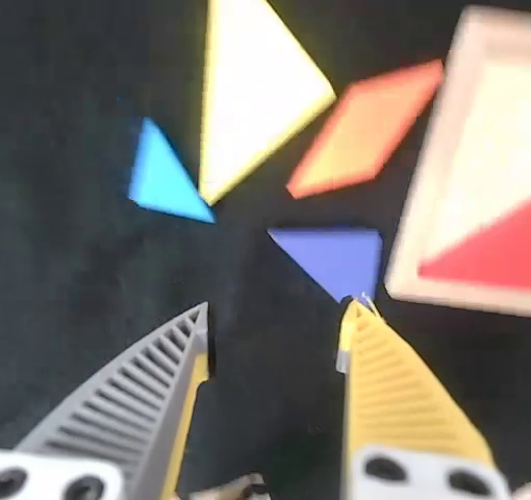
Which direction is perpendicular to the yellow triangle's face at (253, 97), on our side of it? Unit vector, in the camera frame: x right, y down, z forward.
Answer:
x=0.01, y=0.39, z=-0.92
